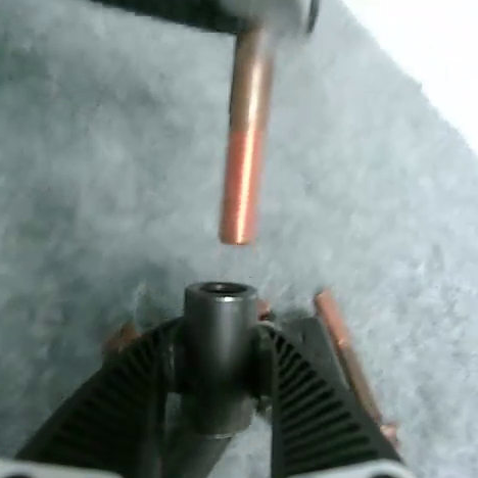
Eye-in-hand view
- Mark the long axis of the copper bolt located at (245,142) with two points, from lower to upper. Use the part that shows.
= (234,244) and (258,27)
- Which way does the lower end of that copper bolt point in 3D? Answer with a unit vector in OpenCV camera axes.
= x=-0.11, y=0.99, z=0.04
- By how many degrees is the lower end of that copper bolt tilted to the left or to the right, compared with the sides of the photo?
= to the left by 6 degrees
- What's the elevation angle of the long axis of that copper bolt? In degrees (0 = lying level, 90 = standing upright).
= 38 degrees
